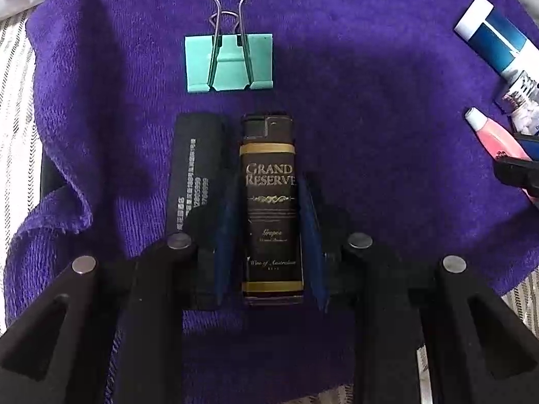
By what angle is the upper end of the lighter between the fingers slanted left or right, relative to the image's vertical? 0°
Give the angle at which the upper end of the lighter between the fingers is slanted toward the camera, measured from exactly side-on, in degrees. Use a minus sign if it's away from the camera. -9
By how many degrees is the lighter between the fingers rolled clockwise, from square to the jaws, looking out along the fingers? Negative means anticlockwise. 0
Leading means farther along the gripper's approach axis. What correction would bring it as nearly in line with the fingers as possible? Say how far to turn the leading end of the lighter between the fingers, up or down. turn it 47° down
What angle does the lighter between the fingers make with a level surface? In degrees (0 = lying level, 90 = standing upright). 3°
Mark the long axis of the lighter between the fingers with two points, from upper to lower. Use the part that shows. [270, 114] and [271, 303]
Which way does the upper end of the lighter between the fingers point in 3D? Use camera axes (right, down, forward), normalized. [0.00, -0.99, 0.17]
